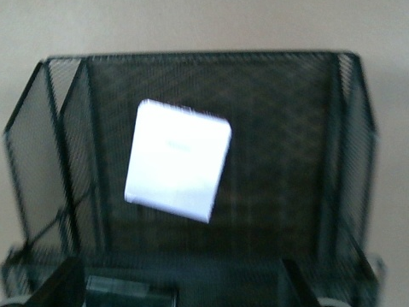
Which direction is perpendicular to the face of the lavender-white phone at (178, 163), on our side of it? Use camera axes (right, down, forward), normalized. [-0.13, 0.31, -0.94]
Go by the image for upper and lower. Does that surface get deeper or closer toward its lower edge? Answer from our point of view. deeper
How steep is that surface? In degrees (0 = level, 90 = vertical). 1 degree
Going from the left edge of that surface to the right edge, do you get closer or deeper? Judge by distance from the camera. closer
